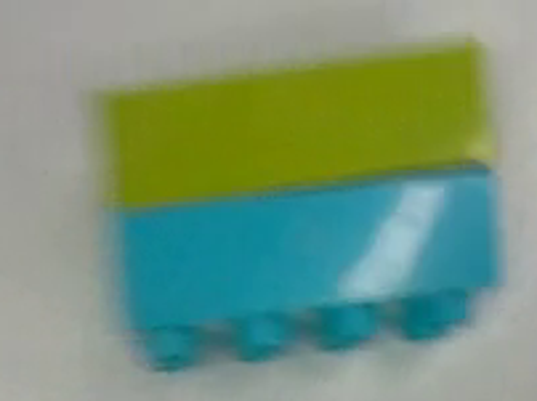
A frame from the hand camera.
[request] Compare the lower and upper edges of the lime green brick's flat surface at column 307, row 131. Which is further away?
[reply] Upper.
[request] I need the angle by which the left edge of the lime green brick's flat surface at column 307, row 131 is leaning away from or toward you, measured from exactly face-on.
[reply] 6° toward.
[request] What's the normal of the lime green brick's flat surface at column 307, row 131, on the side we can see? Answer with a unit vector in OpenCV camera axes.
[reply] x=0.07, y=-0.26, z=-0.96
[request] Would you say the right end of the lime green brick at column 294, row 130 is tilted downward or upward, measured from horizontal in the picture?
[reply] Up.
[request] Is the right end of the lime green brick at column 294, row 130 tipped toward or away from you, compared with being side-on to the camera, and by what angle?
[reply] 8° away.
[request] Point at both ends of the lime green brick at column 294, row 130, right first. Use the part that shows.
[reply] column 493, row 96 and column 106, row 163
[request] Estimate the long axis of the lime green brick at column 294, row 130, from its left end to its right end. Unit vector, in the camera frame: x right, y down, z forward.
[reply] x=0.98, y=-0.14, z=0.10
